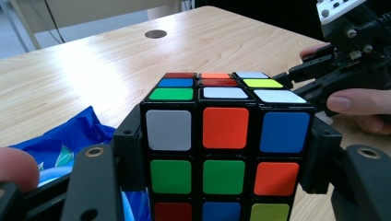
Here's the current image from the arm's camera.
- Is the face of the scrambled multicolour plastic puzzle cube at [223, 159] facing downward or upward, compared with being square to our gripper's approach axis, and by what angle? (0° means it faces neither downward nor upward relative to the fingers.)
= 1° up
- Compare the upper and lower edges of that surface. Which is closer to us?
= Upper
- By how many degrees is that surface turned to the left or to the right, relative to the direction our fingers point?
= 2° left
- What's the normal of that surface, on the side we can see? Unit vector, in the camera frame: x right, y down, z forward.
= (-0.04, 0.29, -0.96)
